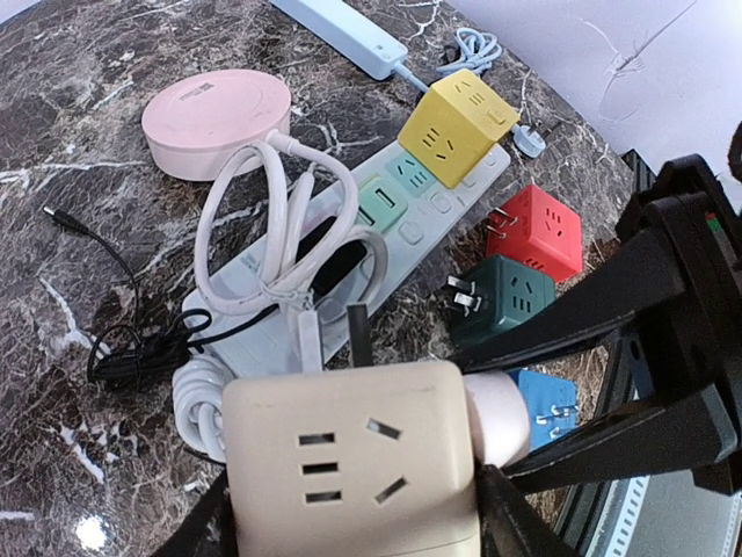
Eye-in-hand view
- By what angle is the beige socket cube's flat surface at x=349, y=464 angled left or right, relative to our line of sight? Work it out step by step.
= Normal (right, down, forward): x=0.13, y=-0.29, z=-0.95
Result: right by 4 degrees
